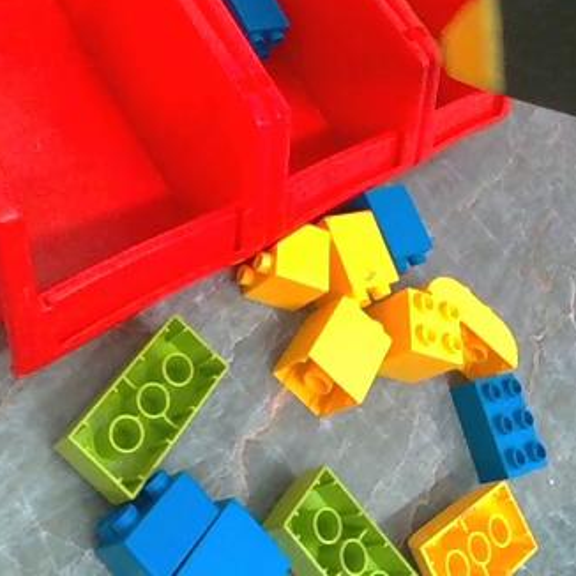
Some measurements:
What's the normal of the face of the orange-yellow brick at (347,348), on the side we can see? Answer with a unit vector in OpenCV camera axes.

x=0.52, y=-0.34, z=-0.78

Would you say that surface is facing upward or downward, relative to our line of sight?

Up

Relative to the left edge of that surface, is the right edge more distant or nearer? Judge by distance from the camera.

More distant

